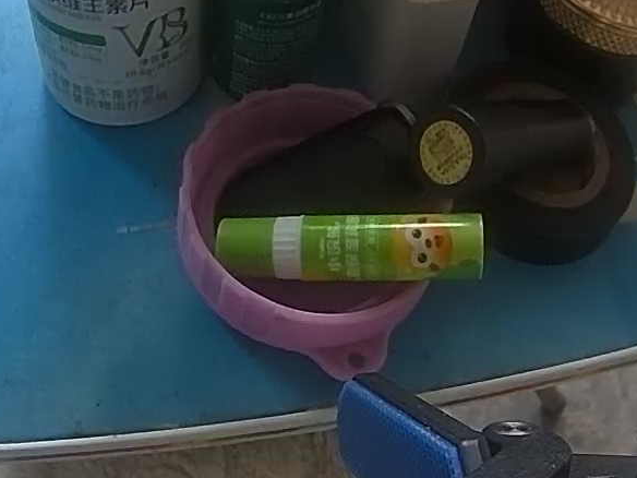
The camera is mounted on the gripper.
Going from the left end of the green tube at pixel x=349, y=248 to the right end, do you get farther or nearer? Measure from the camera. nearer
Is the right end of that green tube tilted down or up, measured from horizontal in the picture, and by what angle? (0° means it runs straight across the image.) up by 1 degree
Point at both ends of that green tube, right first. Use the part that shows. x=483, y=246 and x=214, y=250
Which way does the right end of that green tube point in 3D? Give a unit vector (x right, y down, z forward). x=0.98, y=-0.01, z=-0.20
